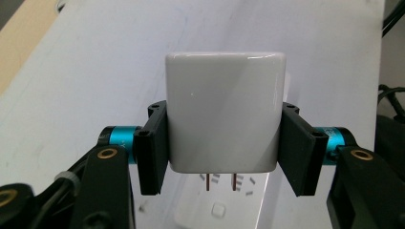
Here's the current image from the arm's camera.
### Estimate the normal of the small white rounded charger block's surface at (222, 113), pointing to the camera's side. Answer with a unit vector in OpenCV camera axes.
(-0.03, 0.23, -0.97)

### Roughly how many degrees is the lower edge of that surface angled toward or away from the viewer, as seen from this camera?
away from the viewer by 13 deg

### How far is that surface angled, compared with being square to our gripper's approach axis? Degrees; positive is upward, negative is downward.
5

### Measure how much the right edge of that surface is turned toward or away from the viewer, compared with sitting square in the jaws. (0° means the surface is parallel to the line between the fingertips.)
toward the viewer by 2 deg

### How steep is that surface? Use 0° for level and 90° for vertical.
34 deg

